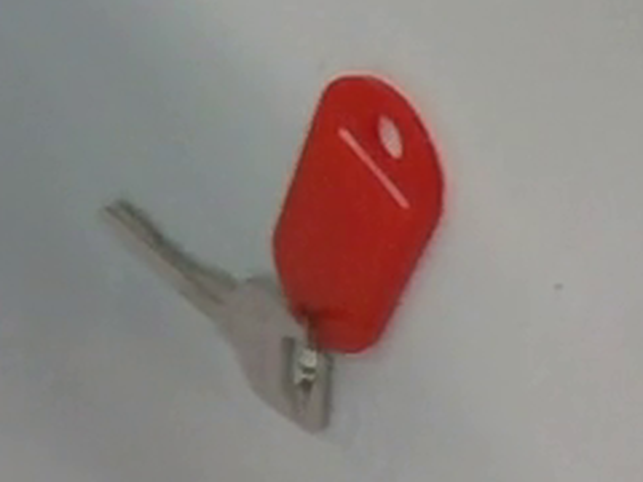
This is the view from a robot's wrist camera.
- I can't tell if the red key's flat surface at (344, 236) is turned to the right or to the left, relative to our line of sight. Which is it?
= Left.
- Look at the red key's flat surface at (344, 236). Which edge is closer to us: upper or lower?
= Upper.
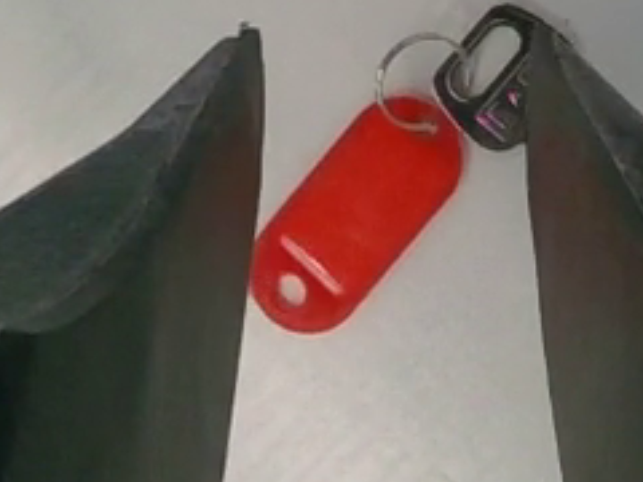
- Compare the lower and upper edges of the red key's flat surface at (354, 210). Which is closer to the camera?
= Upper.
